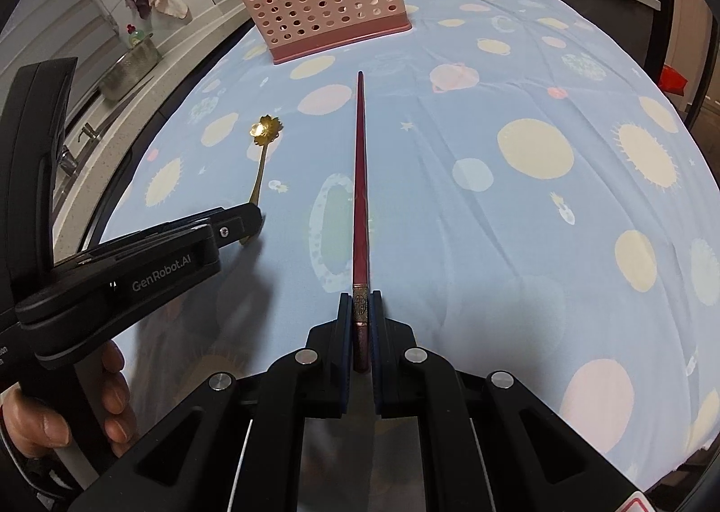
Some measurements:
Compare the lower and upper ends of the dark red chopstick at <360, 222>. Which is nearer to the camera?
lower
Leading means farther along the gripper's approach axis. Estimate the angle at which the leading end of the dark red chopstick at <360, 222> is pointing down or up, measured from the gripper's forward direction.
up by 45°
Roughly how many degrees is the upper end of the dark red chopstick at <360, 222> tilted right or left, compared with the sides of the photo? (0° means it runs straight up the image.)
0°
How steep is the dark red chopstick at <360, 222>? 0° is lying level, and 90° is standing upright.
1°
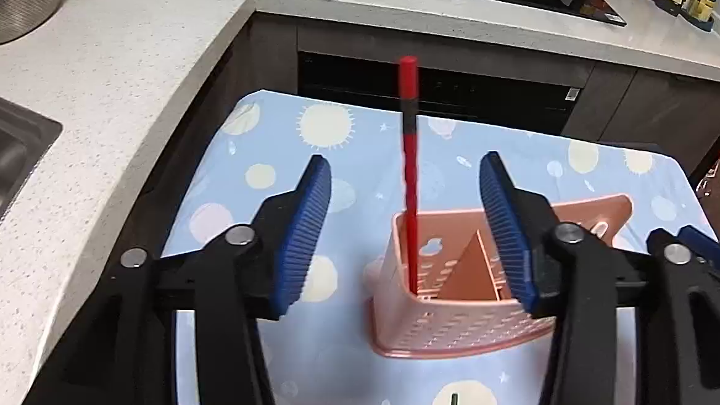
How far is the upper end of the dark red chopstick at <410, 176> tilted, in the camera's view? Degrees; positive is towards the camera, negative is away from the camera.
37
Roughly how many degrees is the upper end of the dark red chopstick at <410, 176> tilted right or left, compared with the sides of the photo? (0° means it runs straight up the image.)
left by 1°
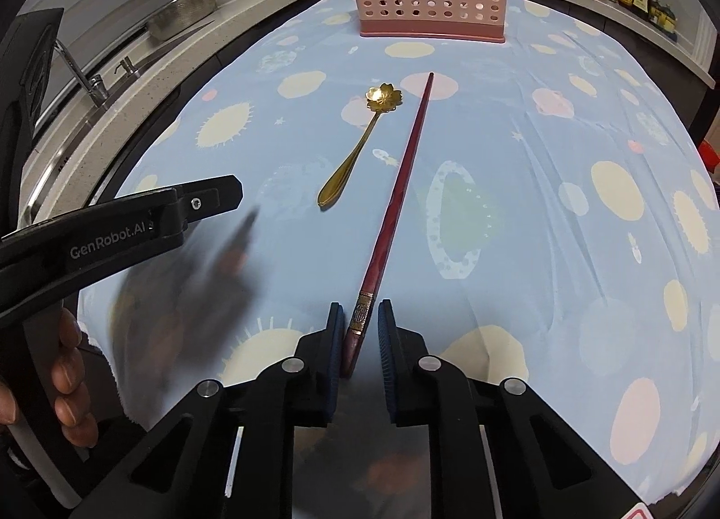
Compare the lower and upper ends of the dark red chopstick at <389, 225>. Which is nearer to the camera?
lower
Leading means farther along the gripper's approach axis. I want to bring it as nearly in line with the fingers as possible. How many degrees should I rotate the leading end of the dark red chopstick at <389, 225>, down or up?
turn it down by 50°
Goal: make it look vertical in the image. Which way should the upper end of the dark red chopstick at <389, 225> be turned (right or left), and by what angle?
turn it left by 17°
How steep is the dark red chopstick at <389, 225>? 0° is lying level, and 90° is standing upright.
1°
